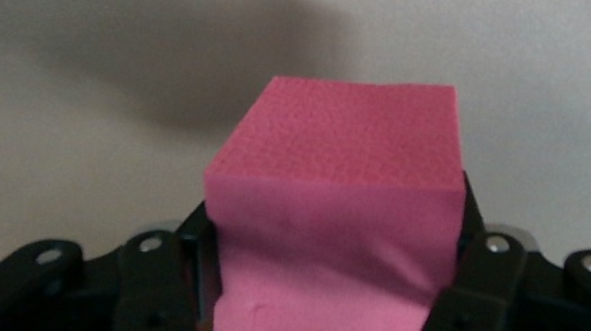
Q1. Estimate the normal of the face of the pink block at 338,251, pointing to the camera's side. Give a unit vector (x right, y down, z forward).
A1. (-0.24, 0.53, -0.81)

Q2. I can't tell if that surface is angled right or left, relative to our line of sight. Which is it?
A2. Left.

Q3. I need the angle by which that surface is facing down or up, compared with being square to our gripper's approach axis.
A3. 11° down.

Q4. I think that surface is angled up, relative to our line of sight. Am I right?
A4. No.

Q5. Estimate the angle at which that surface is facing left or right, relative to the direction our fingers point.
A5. 6° left.

